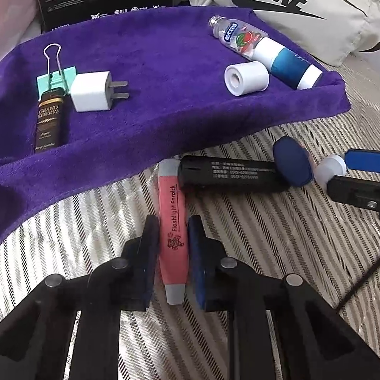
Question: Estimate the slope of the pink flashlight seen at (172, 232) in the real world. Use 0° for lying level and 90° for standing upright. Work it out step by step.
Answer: Ends: lower (177, 304); upper (168, 158)
Axis, upper to lower (right, down, forward): [0.10, 0.91, -0.39]
Up: [0.10, -0.43, -0.90]
Result: 2 degrees

